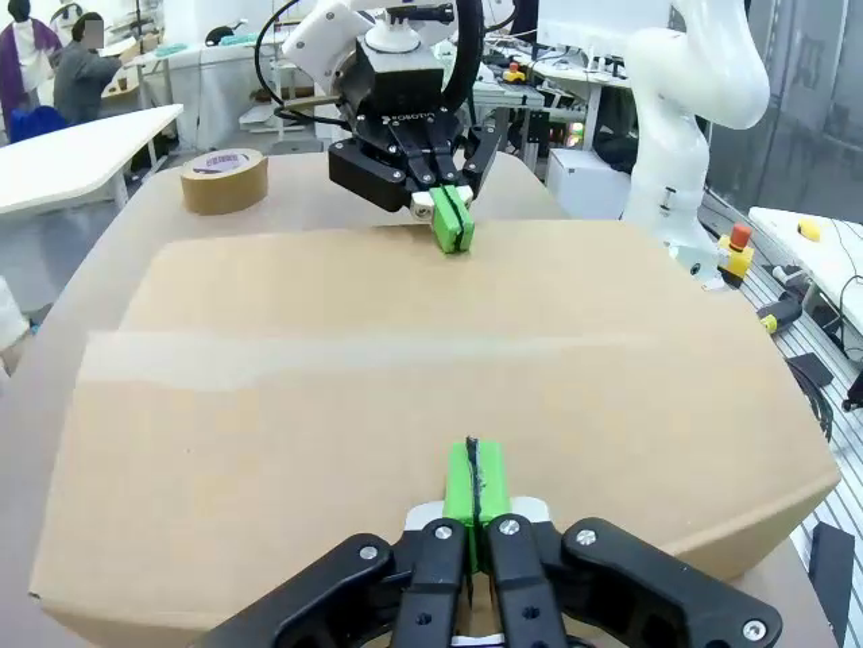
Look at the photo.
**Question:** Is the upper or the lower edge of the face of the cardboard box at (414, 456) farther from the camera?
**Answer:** the upper edge

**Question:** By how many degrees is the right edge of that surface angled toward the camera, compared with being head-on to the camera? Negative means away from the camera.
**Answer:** -1

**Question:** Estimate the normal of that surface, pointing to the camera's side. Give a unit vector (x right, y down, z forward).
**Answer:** (0.04, -0.81, -0.58)

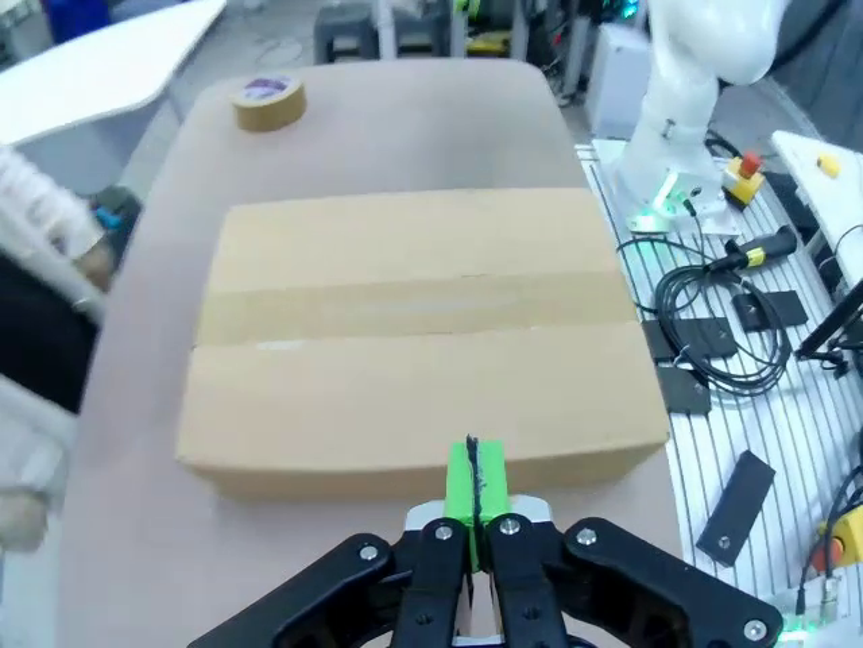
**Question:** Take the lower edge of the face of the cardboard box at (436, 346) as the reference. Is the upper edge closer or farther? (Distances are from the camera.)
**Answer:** farther

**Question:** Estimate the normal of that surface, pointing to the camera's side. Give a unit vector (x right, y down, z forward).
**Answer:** (0.00, -0.50, -0.87)

